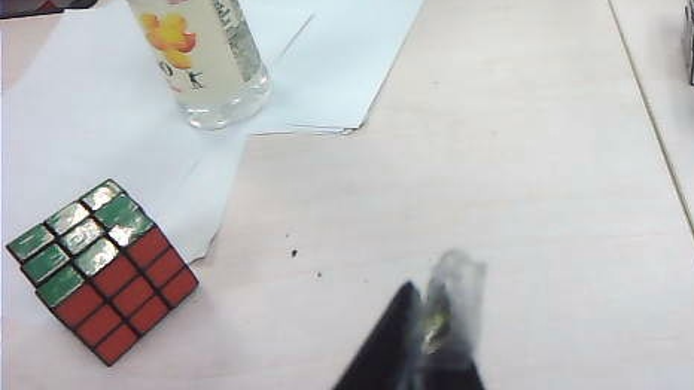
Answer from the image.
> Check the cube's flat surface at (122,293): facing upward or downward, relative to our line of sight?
down
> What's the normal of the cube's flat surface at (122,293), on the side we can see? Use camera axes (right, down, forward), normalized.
x=0.61, y=0.39, z=-0.69
